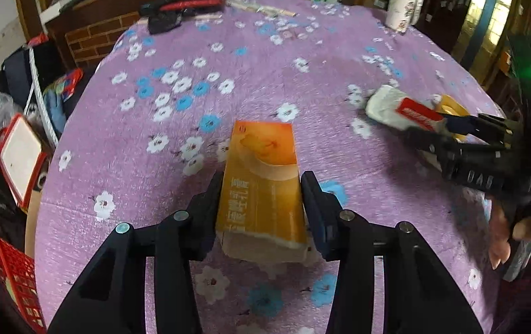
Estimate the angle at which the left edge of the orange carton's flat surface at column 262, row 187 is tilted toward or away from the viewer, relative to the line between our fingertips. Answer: Toward the viewer by 8 degrees.
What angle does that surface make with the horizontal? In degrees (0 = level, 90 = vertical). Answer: 8 degrees.
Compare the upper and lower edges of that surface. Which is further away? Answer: The upper edge.
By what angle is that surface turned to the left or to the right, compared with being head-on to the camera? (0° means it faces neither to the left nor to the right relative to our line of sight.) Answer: To the right by 10 degrees.
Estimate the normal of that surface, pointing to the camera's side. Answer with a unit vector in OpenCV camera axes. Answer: (0.16, -0.57, -0.81)
